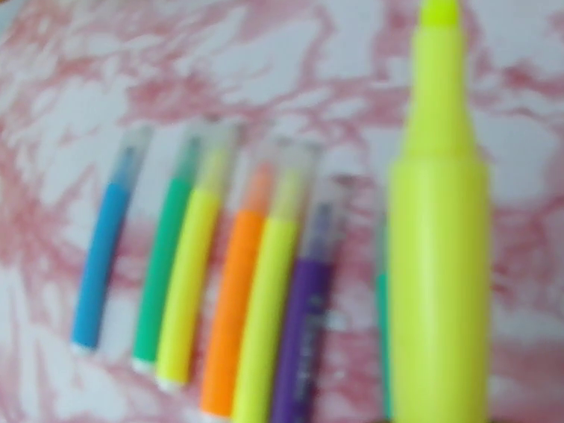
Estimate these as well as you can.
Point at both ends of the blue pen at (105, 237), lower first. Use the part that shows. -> (82, 351) and (142, 125)
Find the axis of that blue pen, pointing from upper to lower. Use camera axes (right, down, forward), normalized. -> (-0.20, 0.92, -0.34)
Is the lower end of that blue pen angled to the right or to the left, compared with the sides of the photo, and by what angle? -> 15 deg left
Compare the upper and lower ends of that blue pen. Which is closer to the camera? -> lower
